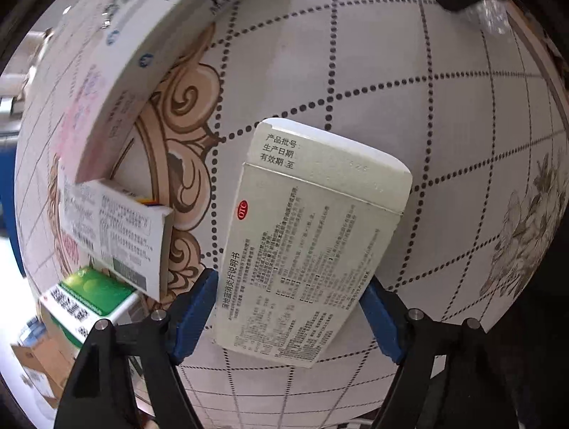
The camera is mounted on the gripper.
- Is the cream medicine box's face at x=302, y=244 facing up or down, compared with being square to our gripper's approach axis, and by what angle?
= 2 degrees down
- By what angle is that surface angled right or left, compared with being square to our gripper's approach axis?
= 5 degrees left
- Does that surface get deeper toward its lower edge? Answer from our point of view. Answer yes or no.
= Yes
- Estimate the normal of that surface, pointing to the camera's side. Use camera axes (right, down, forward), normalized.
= (-0.08, 0.31, -0.95)
